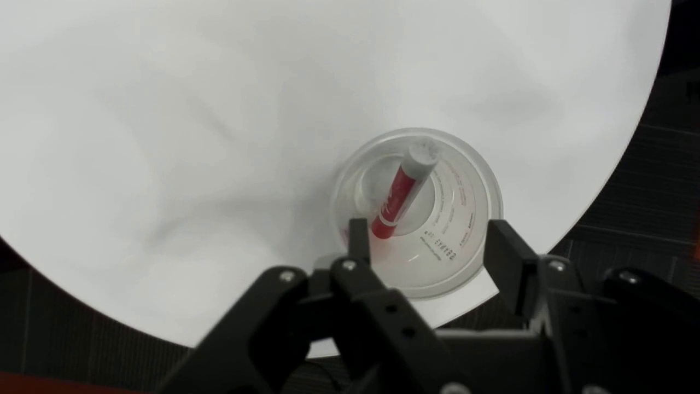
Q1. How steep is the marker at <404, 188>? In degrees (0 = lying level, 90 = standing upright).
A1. 56°.

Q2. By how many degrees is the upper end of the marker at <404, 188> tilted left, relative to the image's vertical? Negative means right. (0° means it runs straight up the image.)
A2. -29

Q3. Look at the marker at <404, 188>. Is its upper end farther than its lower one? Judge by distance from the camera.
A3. No.

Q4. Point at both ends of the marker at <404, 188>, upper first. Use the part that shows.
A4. <432, 139> and <377, 237>

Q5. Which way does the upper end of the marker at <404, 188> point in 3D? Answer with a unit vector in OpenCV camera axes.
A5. (0.14, -0.45, -0.88)

